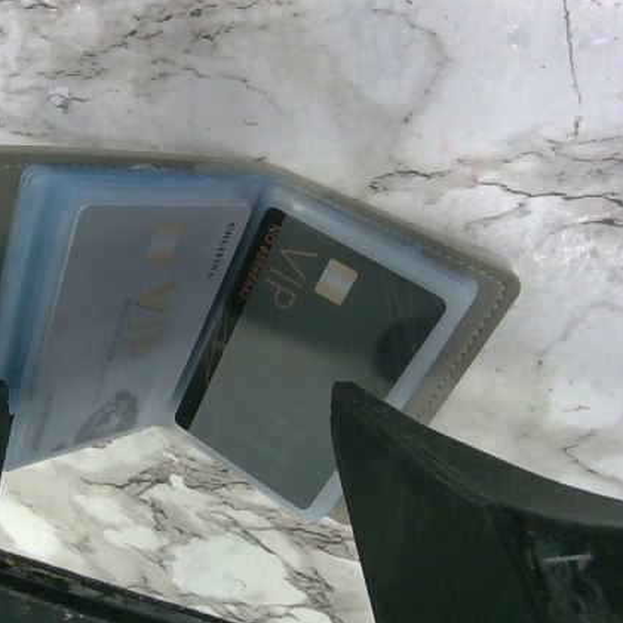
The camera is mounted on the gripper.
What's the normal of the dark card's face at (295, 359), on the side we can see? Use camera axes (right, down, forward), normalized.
[-0.32, 0.30, -0.90]
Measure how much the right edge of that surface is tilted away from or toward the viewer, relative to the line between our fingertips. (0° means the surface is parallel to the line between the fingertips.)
29° toward the viewer
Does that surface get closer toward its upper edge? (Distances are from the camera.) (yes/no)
yes
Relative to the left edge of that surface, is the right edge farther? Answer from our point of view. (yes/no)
no
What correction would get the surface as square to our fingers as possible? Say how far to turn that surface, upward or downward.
turn it 29° downward
